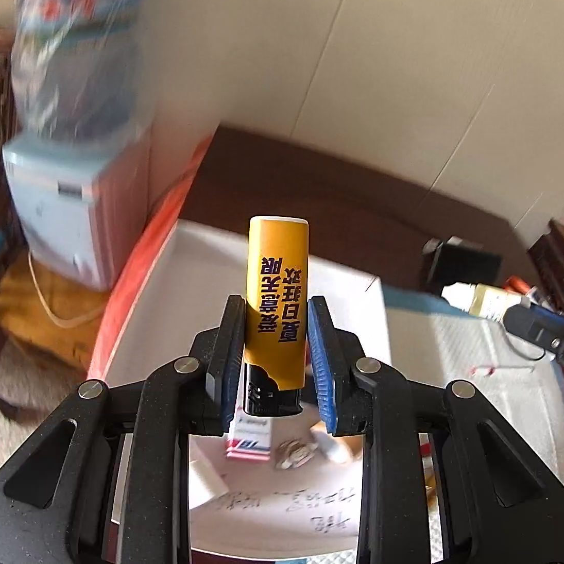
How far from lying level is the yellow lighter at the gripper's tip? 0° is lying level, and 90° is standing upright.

37 deg

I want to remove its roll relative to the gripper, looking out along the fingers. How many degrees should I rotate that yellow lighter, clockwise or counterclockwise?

turn it counterclockwise by 3 deg

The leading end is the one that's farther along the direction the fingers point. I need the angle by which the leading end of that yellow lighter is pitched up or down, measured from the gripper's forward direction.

up by 65 deg

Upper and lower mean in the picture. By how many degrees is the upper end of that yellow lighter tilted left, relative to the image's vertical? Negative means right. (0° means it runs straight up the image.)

-3

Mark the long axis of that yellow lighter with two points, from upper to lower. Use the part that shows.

(281,216) and (270,416)

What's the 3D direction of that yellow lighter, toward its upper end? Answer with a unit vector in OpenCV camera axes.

x=0.05, y=-1.00, z=0.00

